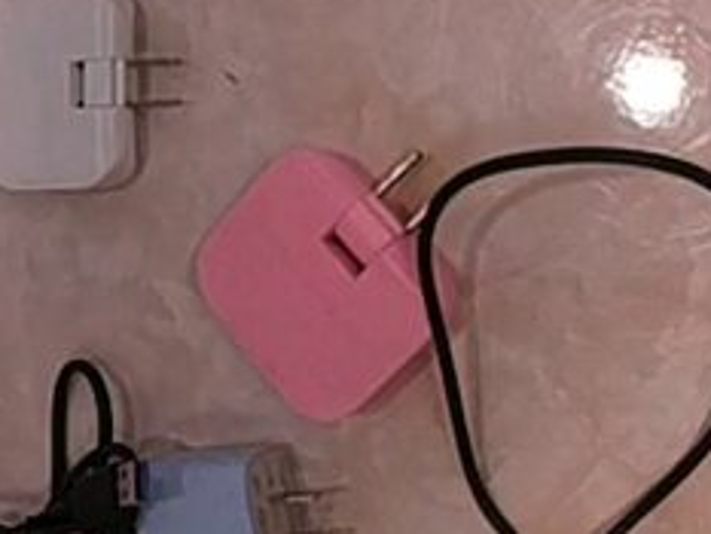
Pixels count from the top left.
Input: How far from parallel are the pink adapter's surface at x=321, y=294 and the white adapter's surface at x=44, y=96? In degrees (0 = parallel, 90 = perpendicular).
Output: 2 deg.
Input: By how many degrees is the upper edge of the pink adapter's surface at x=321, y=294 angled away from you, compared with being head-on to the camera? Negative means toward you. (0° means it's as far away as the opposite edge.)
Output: -6
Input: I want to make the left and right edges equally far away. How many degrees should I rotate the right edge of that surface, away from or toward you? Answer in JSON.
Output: {"turn": "away", "degrees": 27}
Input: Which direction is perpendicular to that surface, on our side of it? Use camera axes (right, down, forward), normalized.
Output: x=-0.42, y=0.07, z=-0.90
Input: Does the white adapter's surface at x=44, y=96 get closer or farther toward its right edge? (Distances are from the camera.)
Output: Closer.
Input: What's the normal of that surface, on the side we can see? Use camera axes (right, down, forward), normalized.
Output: x=-0.40, y=0.10, z=-0.91
